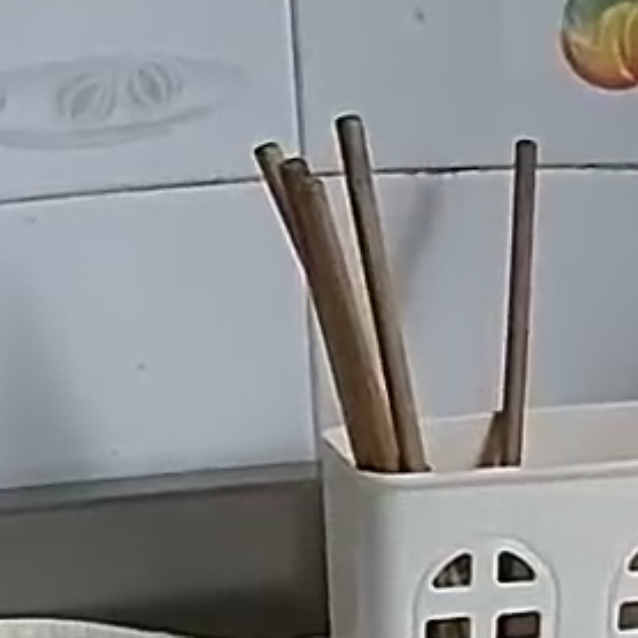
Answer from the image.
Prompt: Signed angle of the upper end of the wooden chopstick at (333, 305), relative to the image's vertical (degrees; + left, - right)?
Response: 17

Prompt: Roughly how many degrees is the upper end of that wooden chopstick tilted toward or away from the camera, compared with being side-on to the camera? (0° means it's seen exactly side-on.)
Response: 29° toward the camera

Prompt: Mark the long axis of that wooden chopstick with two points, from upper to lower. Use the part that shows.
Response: (281, 137) and (382, 474)

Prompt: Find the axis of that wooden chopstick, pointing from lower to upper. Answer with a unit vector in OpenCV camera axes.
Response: (-0.25, -0.84, -0.48)

